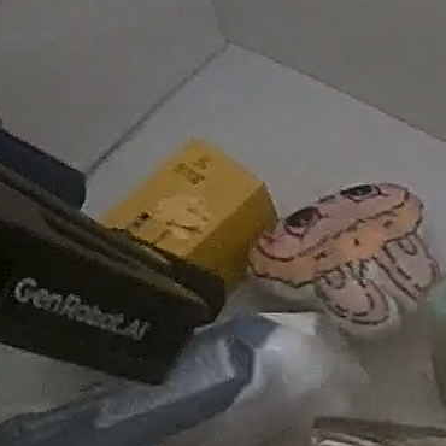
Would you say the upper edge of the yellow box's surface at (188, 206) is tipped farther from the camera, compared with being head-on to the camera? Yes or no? yes
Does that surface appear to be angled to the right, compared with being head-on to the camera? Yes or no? no
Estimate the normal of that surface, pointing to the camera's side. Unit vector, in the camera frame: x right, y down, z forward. [-0.26, -0.58, -0.77]
